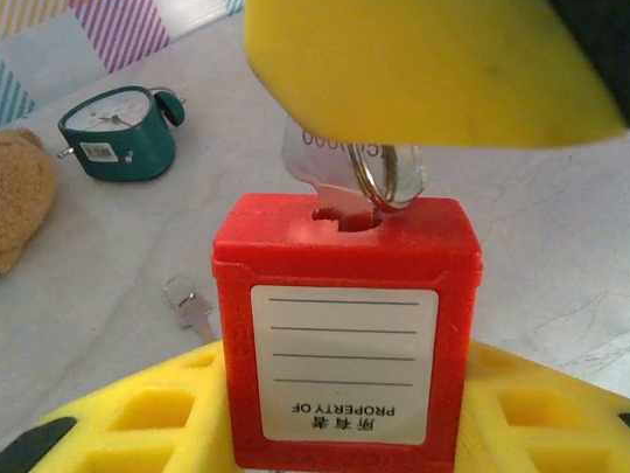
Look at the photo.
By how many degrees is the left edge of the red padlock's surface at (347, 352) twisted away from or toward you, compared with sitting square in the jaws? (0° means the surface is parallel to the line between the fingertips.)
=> 3 degrees away from me.
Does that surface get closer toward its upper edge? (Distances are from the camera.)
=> Yep.
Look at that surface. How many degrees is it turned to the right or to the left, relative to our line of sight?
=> 3 degrees to the left.
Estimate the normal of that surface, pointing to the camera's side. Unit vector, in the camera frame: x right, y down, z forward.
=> [-0.11, 0.40, -0.91]
